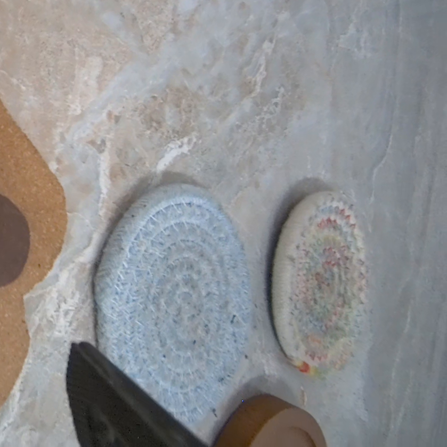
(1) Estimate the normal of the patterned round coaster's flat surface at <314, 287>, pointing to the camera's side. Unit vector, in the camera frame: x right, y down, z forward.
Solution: x=0.87, y=0.10, z=-0.48
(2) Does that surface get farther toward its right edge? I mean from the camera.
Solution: yep
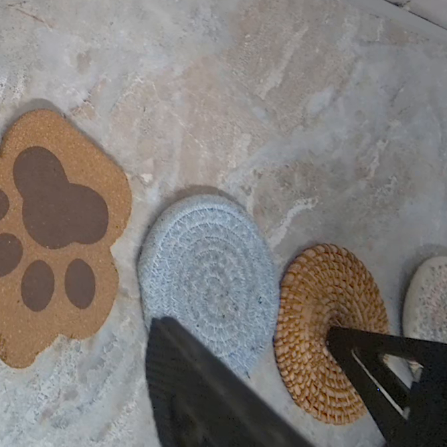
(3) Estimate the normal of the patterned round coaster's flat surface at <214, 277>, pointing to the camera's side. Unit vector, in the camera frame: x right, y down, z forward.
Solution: x=0.72, y=0.08, z=-0.69
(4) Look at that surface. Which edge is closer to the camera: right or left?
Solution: left
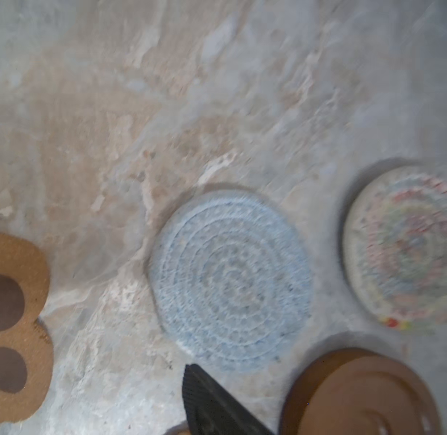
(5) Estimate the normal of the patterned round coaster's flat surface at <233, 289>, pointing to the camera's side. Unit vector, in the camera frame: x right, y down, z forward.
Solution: x=0.56, y=-0.10, z=-0.82
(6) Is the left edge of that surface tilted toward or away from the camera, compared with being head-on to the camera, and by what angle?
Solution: 36° toward
